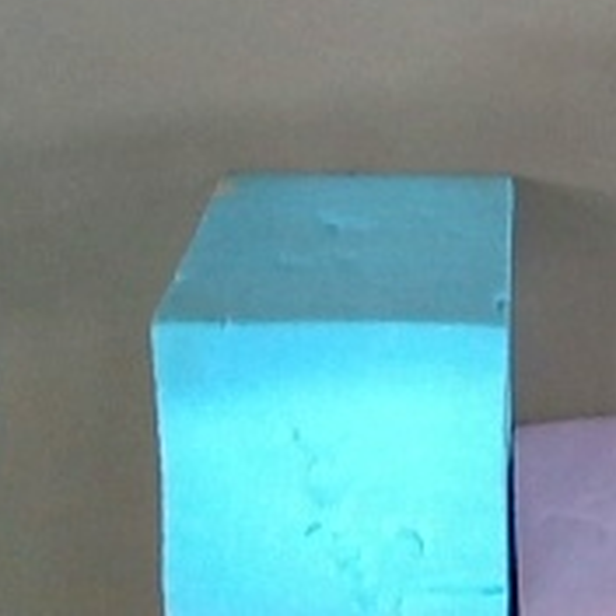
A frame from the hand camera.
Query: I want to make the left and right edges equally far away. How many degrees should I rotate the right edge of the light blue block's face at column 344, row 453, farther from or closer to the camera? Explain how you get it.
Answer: Normal (right, down, forward): [-0.16, 0.50, -0.85]
Result: turn it farther from the camera by 9°
